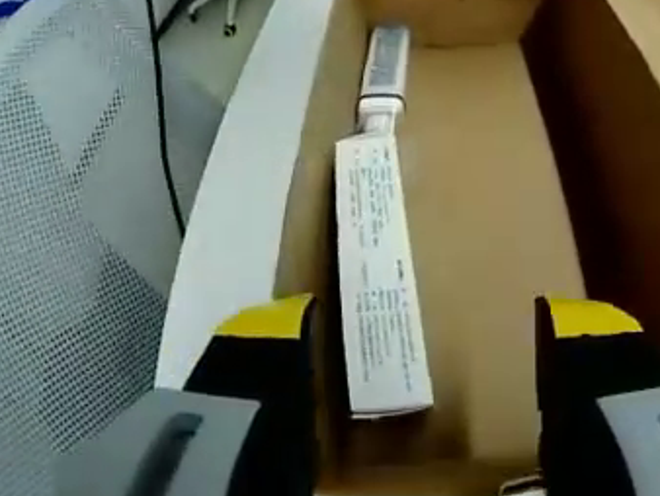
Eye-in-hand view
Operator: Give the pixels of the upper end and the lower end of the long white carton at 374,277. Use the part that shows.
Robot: 362,135 and 392,416
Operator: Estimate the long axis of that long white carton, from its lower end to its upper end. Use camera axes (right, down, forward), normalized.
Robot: x=-0.02, y=-0.91, z=0.42
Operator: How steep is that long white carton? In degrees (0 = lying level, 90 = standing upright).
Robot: 1°
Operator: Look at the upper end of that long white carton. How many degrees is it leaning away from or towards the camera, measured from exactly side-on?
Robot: 23° away from the camera
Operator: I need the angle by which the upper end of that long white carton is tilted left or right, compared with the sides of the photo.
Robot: 6° left
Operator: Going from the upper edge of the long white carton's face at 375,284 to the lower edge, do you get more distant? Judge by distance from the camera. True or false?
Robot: False
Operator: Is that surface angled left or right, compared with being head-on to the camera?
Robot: Left
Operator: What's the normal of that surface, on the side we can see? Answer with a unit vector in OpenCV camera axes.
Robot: x=-0.25, y=-0.40, z=-0.88
